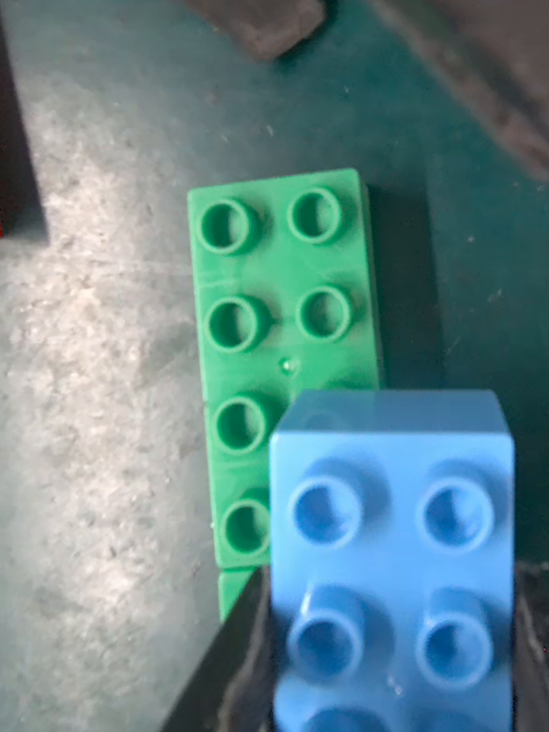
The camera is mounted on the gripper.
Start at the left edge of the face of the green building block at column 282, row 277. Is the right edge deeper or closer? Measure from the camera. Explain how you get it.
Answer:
Normal (right, down, forward): (-0.16, 0.11, -0.98)
Result: Closer
